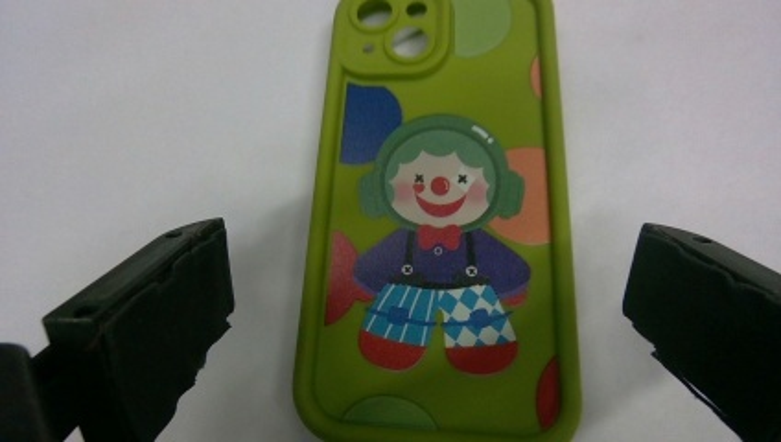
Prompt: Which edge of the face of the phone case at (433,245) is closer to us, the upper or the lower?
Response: the lower edge

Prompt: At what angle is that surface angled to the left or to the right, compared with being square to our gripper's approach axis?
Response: to the left by 7 degrees

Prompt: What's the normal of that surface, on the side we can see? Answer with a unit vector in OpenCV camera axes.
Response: [-0.10, -0.28, -0.96]

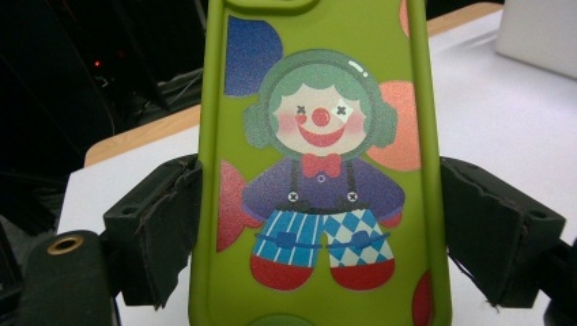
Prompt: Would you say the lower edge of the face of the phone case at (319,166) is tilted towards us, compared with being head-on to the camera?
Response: yes

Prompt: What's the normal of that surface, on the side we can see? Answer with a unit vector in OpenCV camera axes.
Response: [-0.01, -0.18, -0.98]

